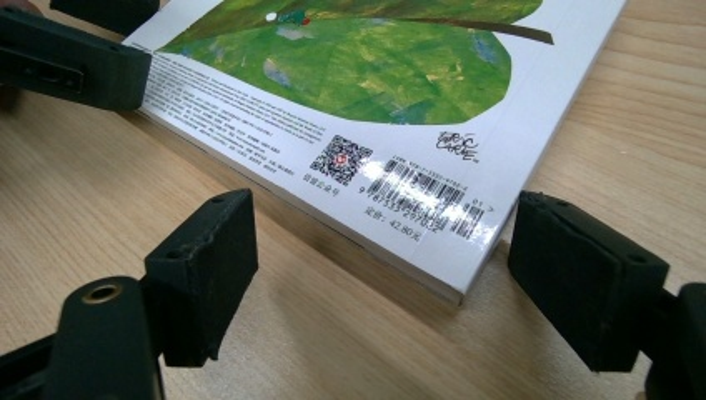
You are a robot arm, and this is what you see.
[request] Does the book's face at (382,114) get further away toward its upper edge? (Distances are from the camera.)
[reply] Yes
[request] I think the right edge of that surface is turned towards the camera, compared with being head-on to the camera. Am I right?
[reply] Yes
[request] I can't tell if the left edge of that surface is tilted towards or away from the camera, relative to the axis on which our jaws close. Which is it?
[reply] Away
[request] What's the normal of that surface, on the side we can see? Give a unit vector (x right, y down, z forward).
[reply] [-0.18, -0.45, -0.88]
